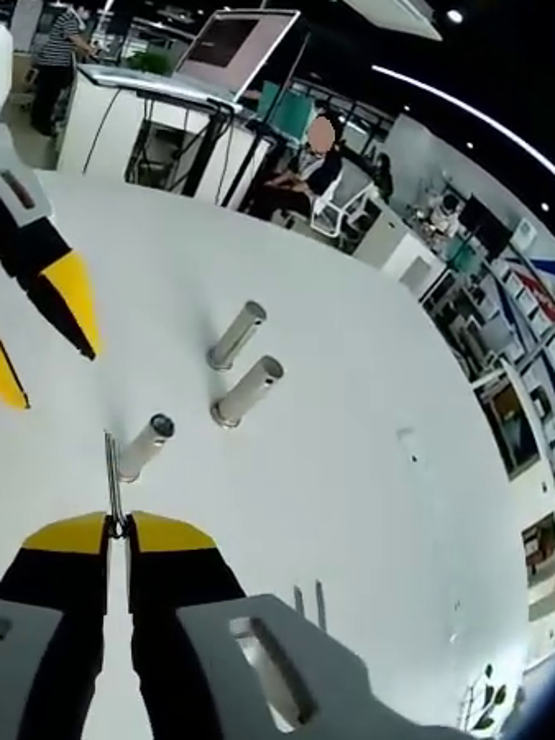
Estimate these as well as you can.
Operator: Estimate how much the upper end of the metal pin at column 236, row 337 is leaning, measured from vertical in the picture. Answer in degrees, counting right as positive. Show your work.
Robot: Ends: upper column 259, row 305; lower column 212, row 368
Result: 37
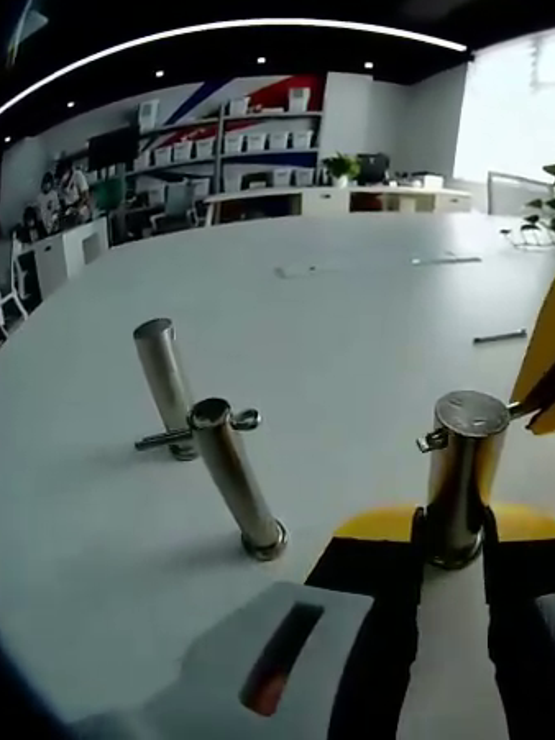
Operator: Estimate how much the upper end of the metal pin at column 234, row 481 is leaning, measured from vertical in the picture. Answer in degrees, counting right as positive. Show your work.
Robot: Ends: upper column 201, row 400; lower column 276, row 557
Result: -26
